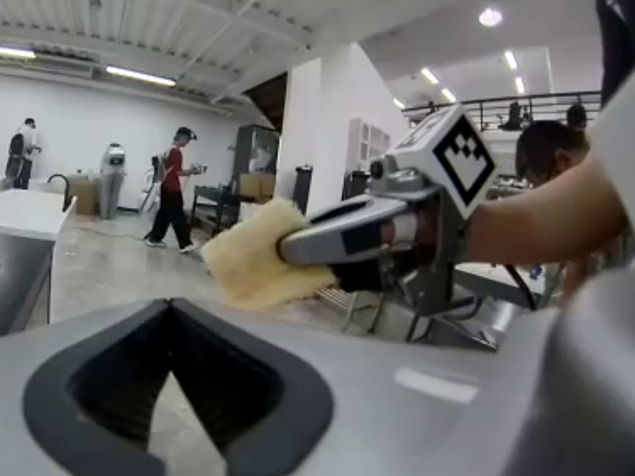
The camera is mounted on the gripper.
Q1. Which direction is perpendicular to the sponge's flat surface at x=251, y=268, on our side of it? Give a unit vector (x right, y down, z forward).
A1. [0.32, 0.00, -0.95]

